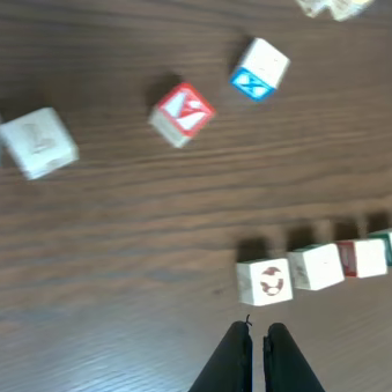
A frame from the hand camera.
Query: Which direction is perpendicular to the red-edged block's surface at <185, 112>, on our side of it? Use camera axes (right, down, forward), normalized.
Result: (0.26, -0.14, -0.96)
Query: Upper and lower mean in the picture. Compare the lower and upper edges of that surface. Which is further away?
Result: the upper edge
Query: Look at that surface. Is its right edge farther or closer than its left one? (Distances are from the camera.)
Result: farther
